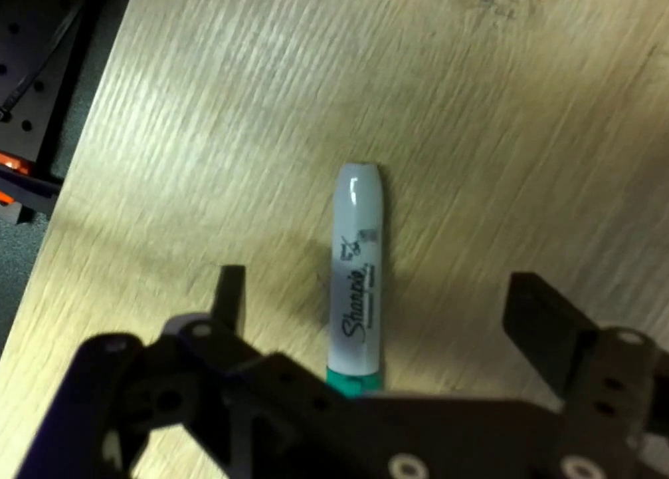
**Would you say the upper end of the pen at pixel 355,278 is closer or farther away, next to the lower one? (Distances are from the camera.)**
Closer

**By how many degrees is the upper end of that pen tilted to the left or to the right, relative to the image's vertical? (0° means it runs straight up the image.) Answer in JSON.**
{"direction": "right", "degrees": 2}

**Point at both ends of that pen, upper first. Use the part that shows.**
359,163 and 351,396

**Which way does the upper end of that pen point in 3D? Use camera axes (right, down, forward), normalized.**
[0.03, -0.99, -0.13]

